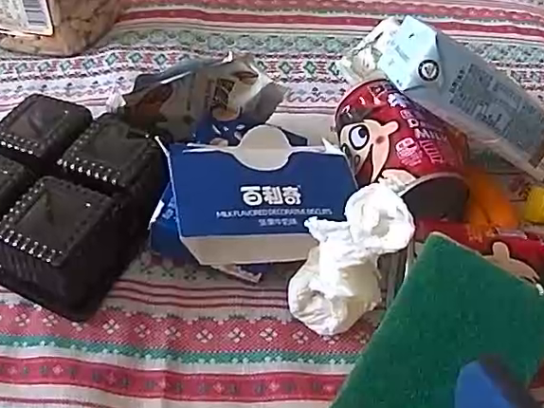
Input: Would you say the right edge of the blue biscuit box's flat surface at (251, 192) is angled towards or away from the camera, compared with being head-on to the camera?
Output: Away
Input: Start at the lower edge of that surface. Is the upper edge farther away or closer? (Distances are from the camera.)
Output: Farther away
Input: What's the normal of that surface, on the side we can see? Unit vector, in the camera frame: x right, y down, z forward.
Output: (0.24, -0.61, -0.76)
